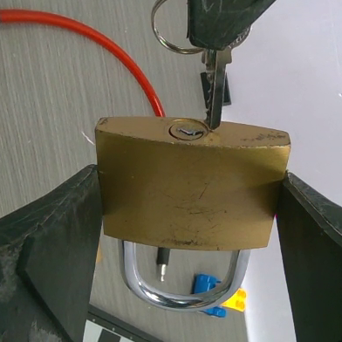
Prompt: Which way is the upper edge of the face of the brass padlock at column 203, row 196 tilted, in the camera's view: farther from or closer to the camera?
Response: Closer.

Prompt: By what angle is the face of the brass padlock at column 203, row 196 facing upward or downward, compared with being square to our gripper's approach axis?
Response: 24 degrees up.

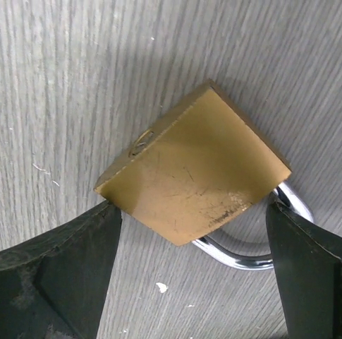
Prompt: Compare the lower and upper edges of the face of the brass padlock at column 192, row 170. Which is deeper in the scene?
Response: Lower.

